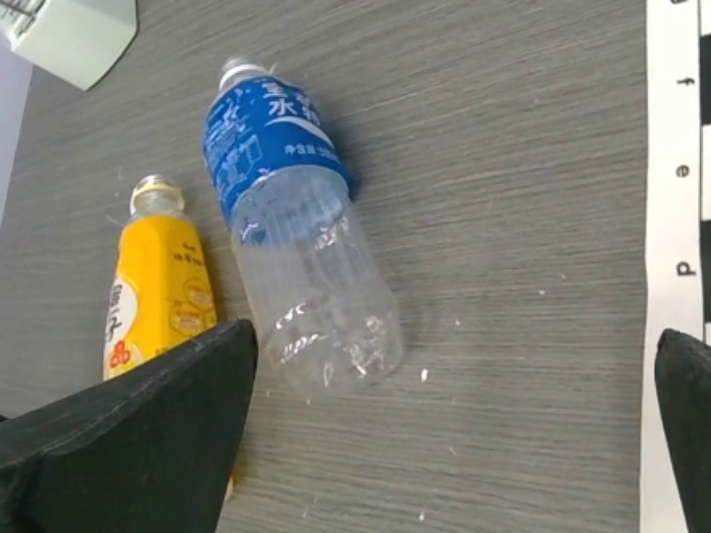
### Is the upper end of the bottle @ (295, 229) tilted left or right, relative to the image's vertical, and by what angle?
left by 19°

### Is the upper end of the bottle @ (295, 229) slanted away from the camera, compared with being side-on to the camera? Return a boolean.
true

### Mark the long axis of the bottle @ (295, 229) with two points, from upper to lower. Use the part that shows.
(235, 57) and (351, 390)

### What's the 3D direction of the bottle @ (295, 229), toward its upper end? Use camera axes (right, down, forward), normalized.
x=-0.31, y=-0.80, z=0.52

